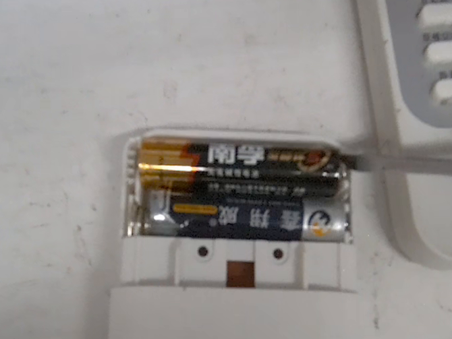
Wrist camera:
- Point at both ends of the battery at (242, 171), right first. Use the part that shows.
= (347, 179) and (137, 162)
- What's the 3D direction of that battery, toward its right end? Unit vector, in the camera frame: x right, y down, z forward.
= x=1.00, y=0.07, z=0.01
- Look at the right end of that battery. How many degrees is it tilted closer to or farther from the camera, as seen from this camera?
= 3 deg farther
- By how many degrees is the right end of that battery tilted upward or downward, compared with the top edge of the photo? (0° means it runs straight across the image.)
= 5 deg down
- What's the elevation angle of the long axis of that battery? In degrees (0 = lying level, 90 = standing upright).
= 1 deg
